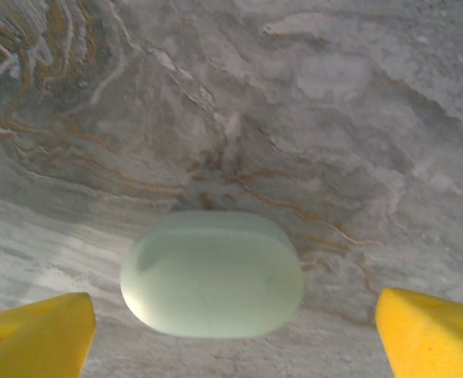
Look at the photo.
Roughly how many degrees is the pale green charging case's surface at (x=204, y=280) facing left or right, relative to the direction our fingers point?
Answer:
Left by 1°
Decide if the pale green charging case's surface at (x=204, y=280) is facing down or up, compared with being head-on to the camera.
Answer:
Down
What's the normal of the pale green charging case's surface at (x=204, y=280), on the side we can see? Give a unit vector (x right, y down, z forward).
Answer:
[-0.02, 0.10, -0.99]
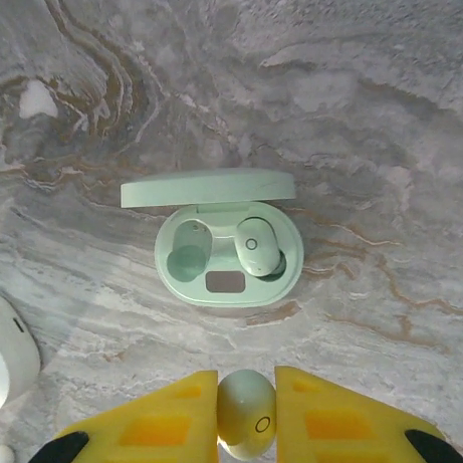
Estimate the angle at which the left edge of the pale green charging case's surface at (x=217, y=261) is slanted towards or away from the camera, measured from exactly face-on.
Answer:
Away from the camera by 19°
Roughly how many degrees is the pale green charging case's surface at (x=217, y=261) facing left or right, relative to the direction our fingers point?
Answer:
Left by 16°
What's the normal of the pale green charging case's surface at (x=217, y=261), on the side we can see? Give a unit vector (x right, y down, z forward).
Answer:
[-0.29, 0.01, -0.96]
